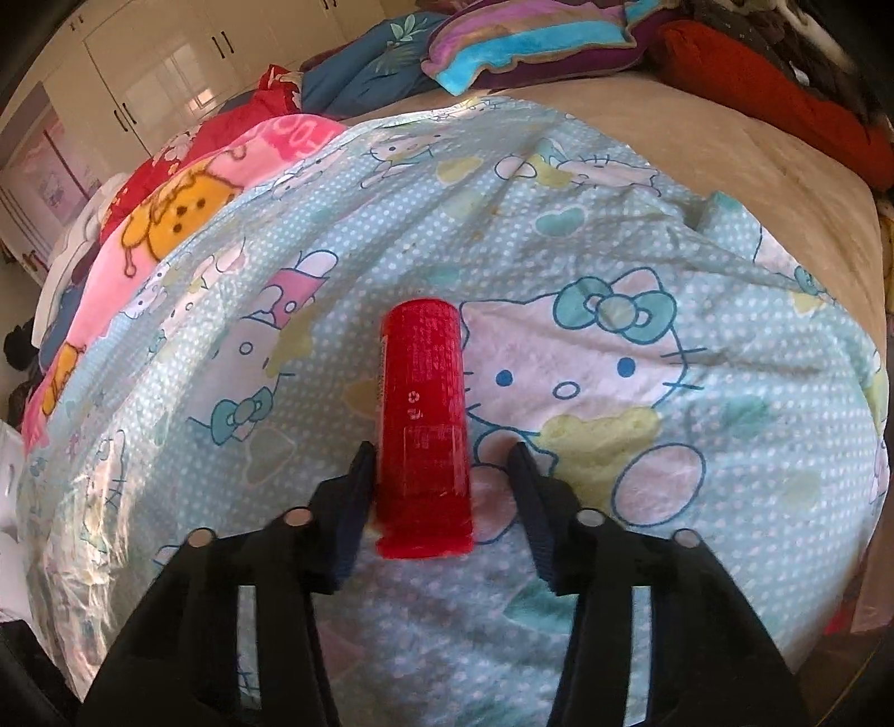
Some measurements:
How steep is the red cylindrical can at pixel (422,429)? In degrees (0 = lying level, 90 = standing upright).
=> 4°
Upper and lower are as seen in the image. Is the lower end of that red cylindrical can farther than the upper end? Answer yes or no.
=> No
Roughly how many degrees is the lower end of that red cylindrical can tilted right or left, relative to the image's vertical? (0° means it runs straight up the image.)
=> 1° left
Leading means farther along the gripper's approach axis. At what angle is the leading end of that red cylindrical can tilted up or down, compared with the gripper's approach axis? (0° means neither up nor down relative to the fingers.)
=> 48° up
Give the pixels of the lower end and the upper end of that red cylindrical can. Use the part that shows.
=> (421,559) and (424,298)
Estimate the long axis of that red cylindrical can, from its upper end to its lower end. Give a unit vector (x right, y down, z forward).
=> (0.02, 0.88, -0.47)
